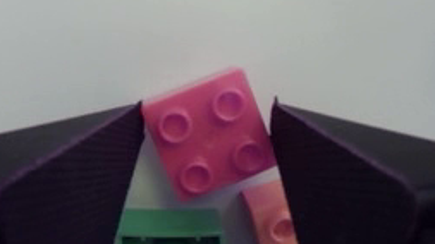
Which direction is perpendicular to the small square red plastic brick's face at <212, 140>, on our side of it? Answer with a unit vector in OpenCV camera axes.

(0.07, 0.21, -0.97)

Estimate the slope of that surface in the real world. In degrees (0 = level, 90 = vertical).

2 deg

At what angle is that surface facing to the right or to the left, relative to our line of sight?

4 deg right

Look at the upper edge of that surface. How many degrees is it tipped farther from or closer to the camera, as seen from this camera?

15 deg closer

